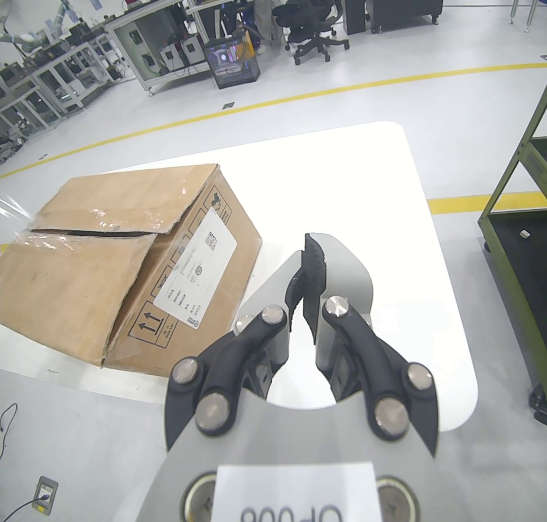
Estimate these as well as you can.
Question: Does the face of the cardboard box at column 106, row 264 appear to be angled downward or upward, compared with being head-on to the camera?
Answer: upward

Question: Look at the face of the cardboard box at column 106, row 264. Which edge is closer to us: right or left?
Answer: the right edge

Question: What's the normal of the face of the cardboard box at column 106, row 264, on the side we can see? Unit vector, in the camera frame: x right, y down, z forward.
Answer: (-0.30, -0.50, -0.81)

